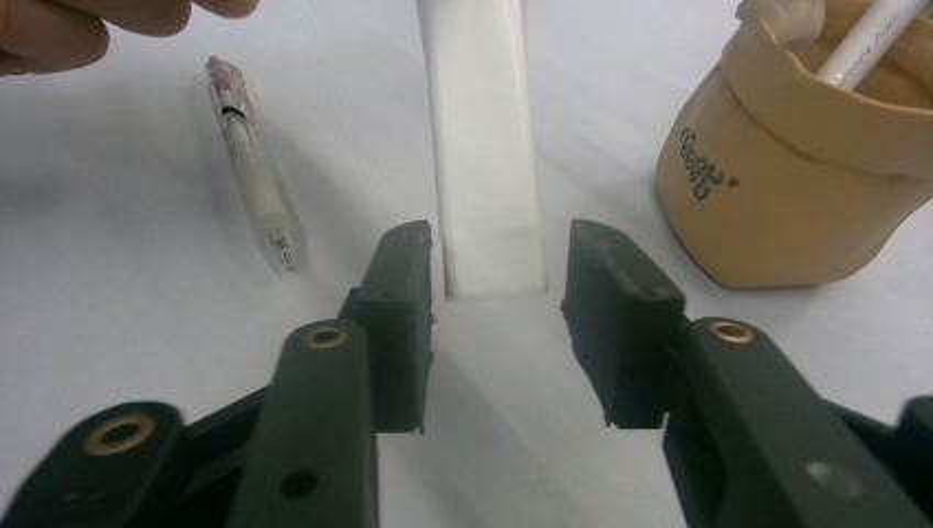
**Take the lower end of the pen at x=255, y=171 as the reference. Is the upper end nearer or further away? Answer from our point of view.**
further away

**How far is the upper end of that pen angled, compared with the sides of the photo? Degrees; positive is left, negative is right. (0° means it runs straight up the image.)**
19

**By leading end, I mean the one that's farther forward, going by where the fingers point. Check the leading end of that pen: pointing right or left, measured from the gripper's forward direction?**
left

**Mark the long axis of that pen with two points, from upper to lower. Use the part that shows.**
x=216, y=57 and x=290, y=272

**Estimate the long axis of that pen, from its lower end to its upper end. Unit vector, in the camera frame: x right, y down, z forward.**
(-0.45, -0.72, 0.53)

